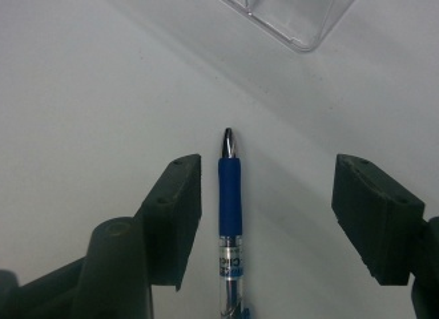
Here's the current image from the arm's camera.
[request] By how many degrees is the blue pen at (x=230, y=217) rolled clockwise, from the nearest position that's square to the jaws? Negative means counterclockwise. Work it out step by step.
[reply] Ends: upper (x=228, y=128); lower (x=233, y=318)
Axis, lower to upper (right, down, forward): [-0.02, -0.99, 0.14]
Fingers: [0.07, -0.31, 0.95]
Result: -2
